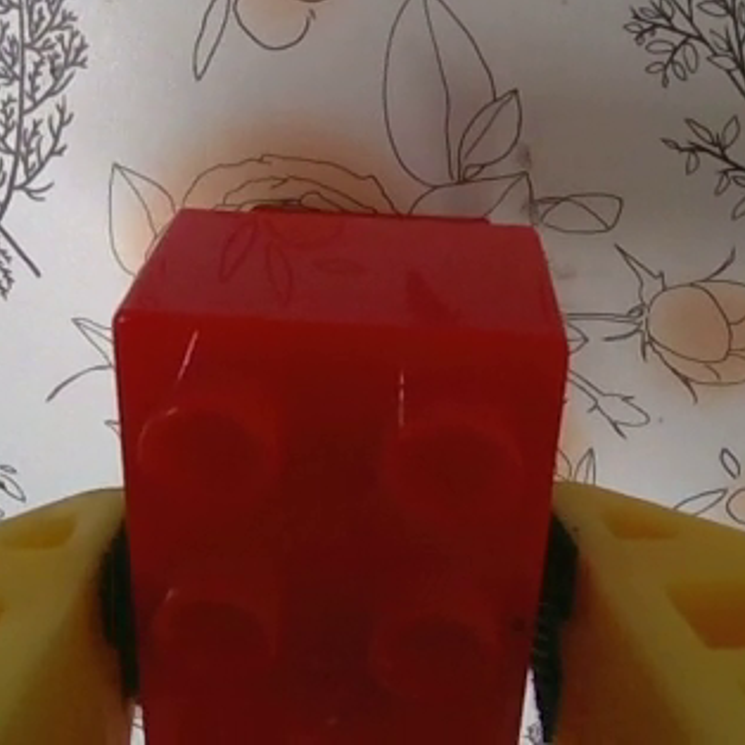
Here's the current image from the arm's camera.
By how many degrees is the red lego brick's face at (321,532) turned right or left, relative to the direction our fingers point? Left by 2 deg.
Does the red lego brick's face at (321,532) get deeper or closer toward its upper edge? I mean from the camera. Closer.
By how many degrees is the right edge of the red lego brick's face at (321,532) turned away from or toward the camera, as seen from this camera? Toward by 3 deg.
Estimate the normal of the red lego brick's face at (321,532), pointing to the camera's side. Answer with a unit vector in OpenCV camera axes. x=0.01, y=0.45, z=-0.89
